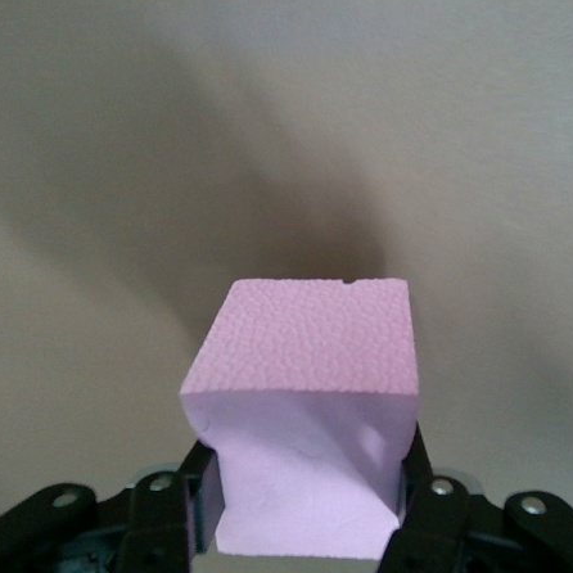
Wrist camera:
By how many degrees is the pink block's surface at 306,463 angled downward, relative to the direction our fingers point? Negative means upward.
21
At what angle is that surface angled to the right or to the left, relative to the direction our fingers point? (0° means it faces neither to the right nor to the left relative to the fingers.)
Left by 3 deg.
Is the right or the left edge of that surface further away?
Left.
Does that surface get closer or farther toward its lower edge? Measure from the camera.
Farther.
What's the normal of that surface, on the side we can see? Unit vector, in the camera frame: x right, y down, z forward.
[-0.14, 0.47, -0.87]
